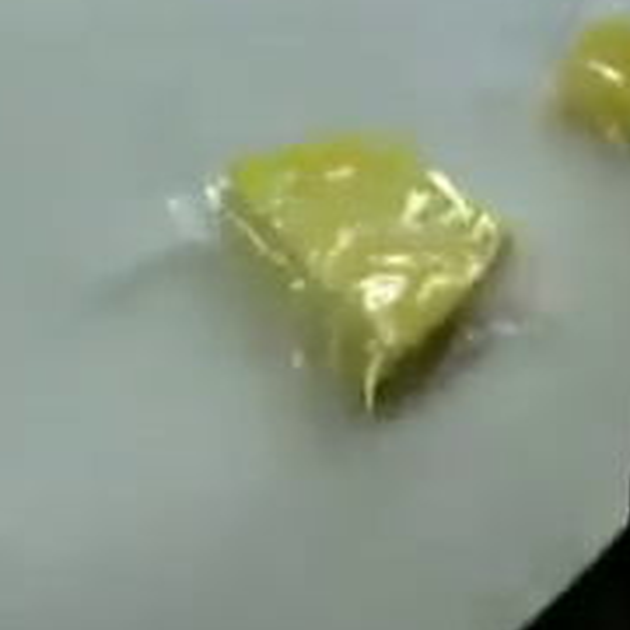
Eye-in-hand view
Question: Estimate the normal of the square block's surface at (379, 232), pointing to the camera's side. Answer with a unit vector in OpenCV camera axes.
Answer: x=0.23, y=-0.55, z=-0.80

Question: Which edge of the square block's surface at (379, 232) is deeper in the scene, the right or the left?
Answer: right

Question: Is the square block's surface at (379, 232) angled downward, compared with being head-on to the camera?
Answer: no

